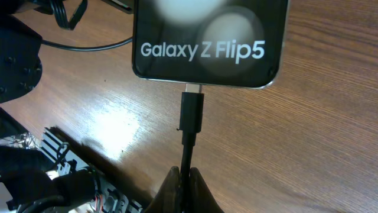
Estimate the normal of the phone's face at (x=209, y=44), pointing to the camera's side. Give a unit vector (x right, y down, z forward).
(-0.42, 0.04, -0.91)
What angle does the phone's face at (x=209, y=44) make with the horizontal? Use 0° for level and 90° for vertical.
3°
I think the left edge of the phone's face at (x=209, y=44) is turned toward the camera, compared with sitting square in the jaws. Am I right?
nope
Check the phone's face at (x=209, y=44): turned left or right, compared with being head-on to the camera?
left
